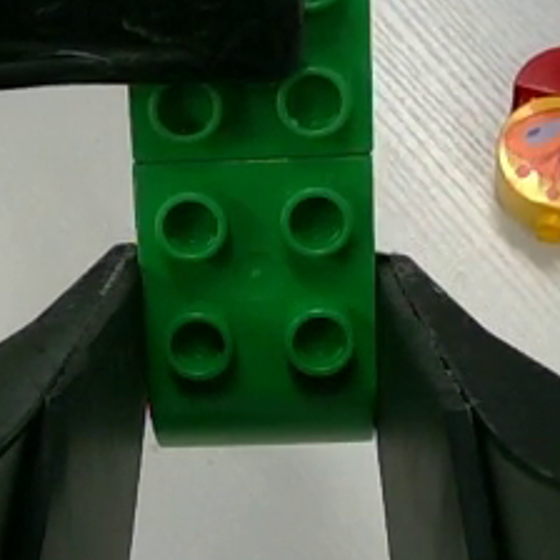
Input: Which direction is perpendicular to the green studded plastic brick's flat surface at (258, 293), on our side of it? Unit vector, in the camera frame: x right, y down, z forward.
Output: x=-0.01, y=0.30, z=-0.95
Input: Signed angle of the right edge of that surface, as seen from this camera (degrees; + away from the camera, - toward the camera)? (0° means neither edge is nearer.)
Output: -2
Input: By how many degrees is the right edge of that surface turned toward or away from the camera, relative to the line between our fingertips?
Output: Toward by 1°
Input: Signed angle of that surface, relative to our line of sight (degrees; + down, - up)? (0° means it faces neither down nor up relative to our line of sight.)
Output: 18
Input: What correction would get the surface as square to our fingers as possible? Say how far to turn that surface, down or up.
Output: Turn it down by 40°
